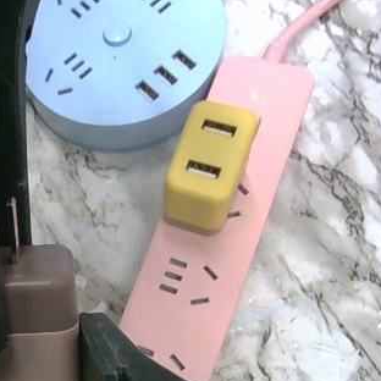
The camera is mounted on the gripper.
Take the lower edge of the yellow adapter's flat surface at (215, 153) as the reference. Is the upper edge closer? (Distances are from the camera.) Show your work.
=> Normal (right, down, forward): [0.02, -0.38, -0.93]
Result: nope
